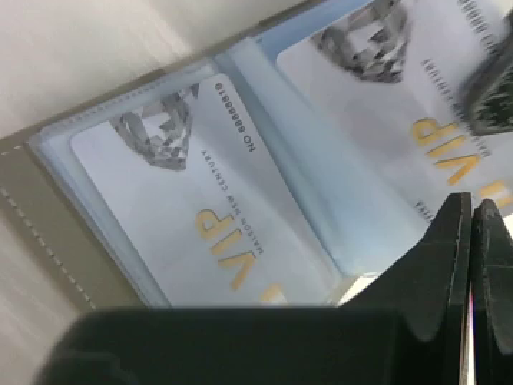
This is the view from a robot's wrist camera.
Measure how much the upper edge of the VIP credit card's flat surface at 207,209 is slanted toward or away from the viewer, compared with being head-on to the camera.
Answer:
toward the viewer by 3 deg
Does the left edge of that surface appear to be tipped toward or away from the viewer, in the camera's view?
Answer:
toward the viewer
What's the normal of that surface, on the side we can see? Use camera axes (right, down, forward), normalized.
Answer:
(0.37, 0.03, -0.93)
